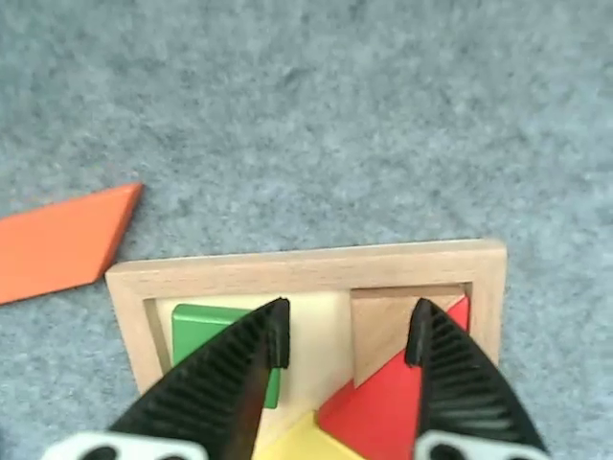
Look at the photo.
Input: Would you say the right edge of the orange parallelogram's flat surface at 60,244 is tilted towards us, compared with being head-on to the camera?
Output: yes
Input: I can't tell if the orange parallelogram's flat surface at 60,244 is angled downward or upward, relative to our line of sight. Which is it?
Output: down
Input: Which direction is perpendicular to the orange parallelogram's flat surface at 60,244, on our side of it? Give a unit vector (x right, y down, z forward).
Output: [-0.09, 0.29, -0.95]
